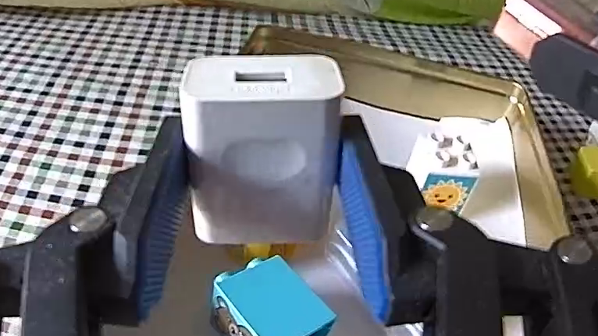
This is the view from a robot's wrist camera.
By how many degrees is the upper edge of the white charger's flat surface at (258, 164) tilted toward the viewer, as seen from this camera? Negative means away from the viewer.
32

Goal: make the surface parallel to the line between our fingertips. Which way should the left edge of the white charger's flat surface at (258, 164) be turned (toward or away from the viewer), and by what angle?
Turn it 1 degree toward the viewer

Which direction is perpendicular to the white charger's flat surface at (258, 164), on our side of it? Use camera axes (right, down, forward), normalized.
x=0.08, y=0.53, z=-0.84

